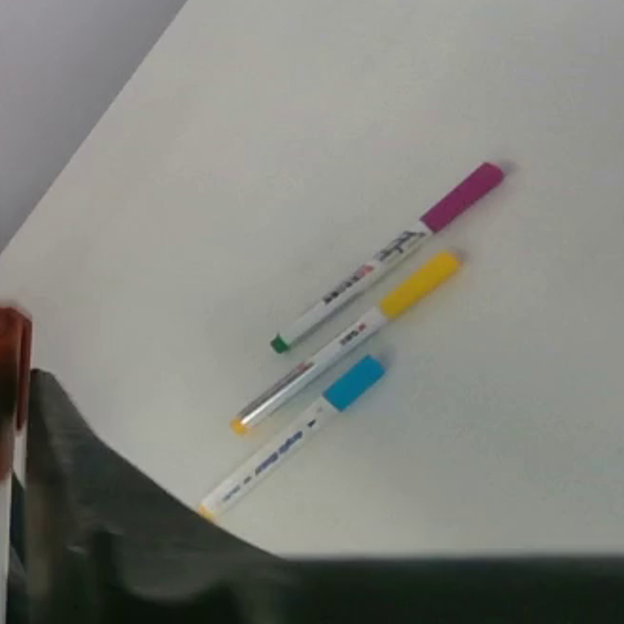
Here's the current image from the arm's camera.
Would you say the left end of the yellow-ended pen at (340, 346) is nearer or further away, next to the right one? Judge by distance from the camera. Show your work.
Ends: left (234, 428); right (455, 256)
Axis, right to left (right, down, forward): x=-0.75, y=0.65, z=0.14
Result: further away
